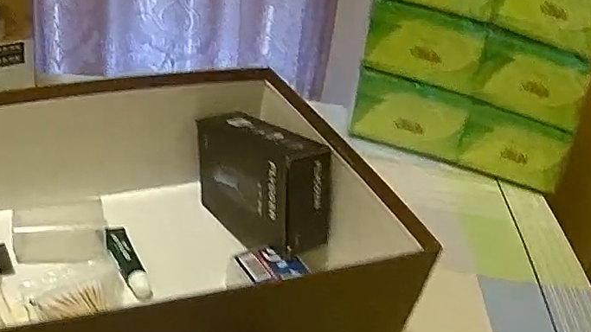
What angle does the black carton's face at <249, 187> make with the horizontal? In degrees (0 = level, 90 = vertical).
89°

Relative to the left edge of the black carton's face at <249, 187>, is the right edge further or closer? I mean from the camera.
closer

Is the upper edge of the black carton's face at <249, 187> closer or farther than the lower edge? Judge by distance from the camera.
closer

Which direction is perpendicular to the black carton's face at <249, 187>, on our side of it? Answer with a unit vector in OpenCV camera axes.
x=-0.79, y=0.18, z=-0.59

